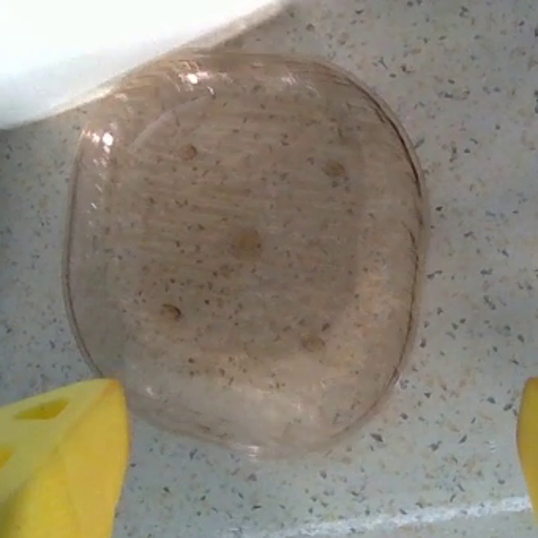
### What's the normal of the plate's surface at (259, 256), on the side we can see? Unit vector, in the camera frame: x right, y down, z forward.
(-0.39, 0.14, -0.91)

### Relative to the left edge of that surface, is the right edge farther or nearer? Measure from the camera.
Nearer

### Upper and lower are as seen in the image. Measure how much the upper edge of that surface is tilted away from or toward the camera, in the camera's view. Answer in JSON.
{"direction": "toward", "degrees": 8}

